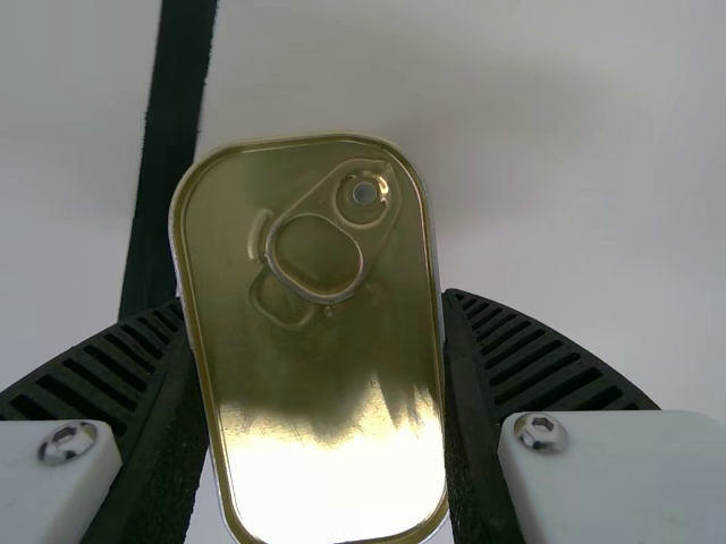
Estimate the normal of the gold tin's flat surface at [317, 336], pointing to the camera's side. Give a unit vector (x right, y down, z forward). [0.08, 0.06, -1.00]
